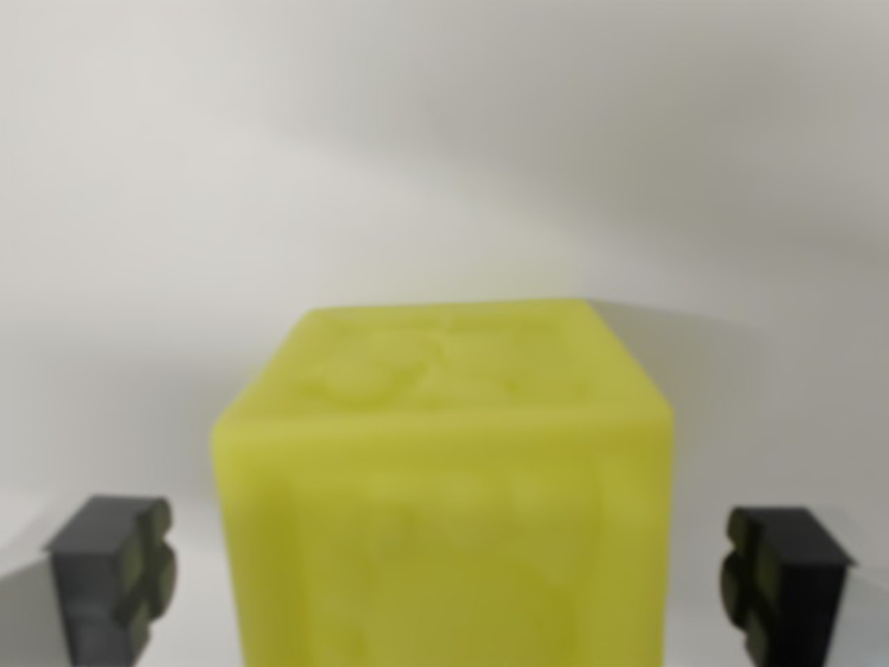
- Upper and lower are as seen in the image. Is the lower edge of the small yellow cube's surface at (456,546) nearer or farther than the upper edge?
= Farther
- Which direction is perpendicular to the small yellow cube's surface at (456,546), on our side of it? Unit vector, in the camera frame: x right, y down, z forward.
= [-0.01, 0.25, -0.97]
